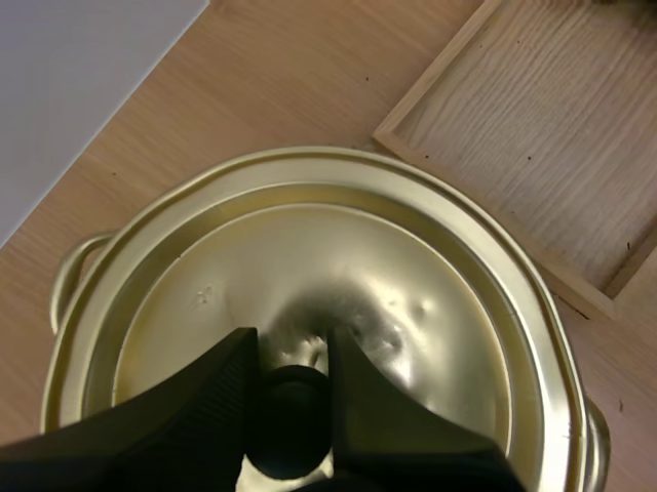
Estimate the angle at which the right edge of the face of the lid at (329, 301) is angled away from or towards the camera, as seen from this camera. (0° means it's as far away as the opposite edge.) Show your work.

Normal (right, down, forward): [-0.08, -0.06, -0.99]
Result: 4° towards the camera

